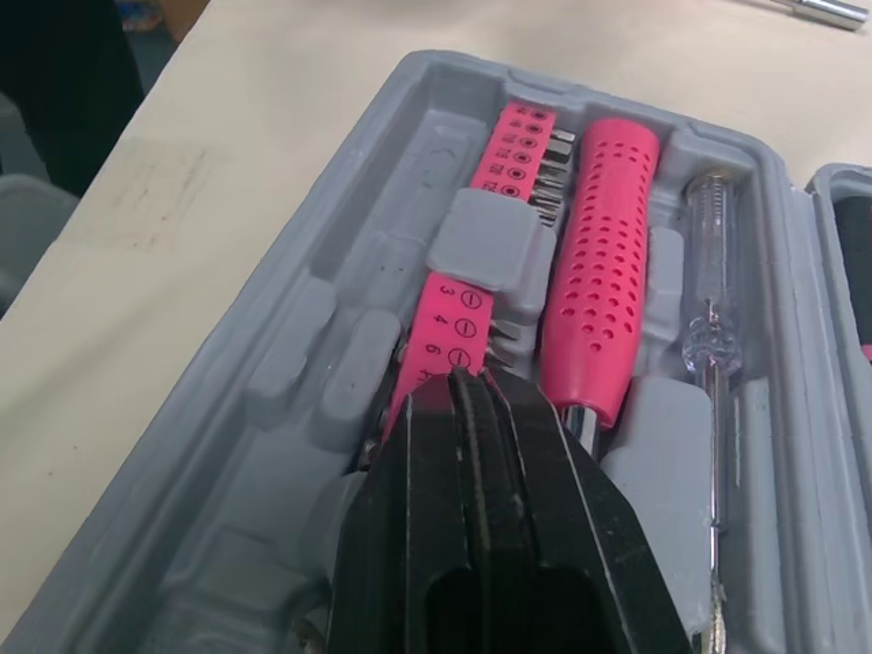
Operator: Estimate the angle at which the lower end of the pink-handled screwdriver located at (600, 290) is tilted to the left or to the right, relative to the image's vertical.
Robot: left by 9°
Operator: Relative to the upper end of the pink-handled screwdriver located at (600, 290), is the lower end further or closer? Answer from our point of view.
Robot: closer
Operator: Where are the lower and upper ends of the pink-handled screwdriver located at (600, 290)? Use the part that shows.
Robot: (574, 451) and (627, 119)
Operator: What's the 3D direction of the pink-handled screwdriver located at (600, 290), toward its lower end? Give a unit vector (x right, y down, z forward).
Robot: x=-0.28, y=0.80, z=-0.53
